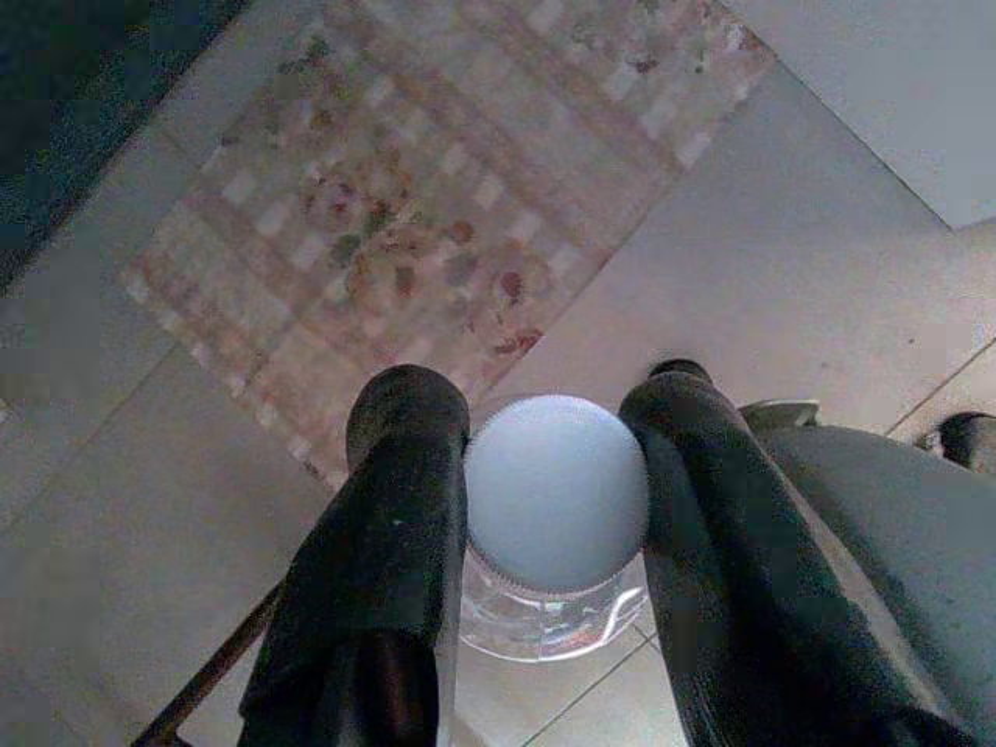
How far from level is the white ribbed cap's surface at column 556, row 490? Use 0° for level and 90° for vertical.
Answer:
22°
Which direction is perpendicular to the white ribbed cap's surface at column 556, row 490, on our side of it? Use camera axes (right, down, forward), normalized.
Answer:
x=0.03, y=-0.25, z=-0.97
